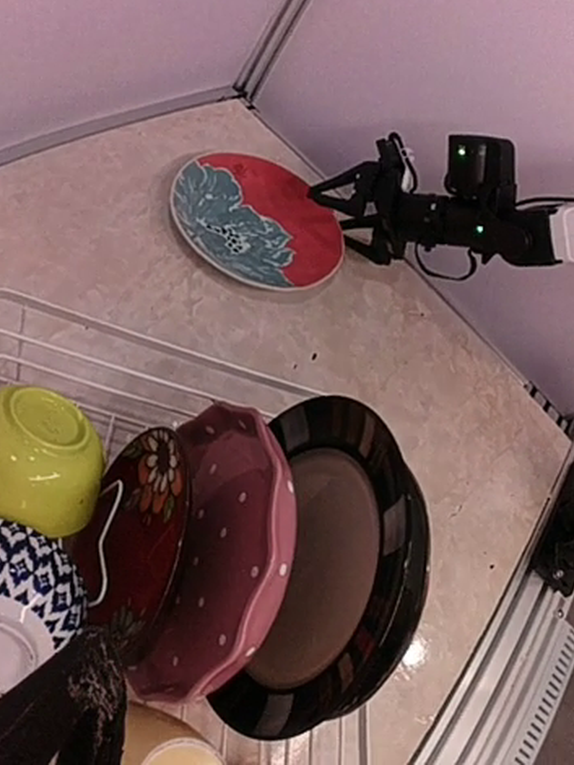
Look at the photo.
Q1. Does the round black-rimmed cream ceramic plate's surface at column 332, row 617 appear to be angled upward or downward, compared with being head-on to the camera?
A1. Up

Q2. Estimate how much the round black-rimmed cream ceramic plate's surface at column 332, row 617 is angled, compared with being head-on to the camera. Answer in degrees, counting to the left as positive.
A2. 50

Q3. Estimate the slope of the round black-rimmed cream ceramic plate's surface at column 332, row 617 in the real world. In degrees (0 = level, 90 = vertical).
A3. 76 degrees

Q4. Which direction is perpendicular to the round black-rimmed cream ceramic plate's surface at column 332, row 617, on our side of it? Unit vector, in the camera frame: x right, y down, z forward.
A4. (-0.77, -0.48, -0.42)

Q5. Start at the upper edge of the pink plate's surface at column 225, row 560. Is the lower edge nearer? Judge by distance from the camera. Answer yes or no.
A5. Yes

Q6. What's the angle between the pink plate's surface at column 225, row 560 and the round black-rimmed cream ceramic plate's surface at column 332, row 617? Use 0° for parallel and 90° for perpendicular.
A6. 13 degrees

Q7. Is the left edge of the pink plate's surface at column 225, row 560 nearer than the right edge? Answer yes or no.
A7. No

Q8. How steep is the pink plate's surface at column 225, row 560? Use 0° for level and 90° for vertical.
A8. 66 degrees

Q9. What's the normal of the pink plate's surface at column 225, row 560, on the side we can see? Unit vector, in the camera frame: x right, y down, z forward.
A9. (-0.67, -0.42, -0.61)

